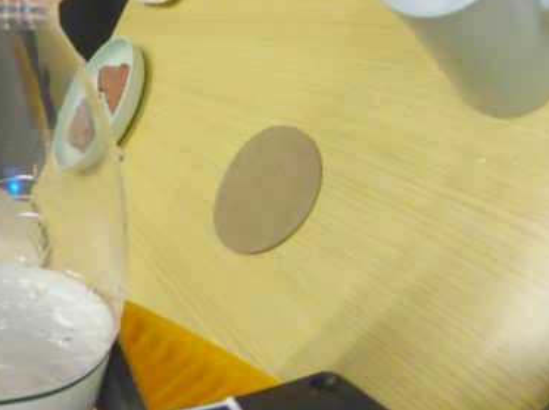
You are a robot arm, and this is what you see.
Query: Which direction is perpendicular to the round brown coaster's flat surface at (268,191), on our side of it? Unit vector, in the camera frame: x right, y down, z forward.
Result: x=-0.64, y=-0.34, z=-0.69
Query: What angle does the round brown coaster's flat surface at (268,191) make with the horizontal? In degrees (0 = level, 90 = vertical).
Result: 0°.
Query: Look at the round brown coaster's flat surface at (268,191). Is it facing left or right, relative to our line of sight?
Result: Left.
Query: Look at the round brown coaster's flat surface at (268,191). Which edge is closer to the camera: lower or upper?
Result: Lower.
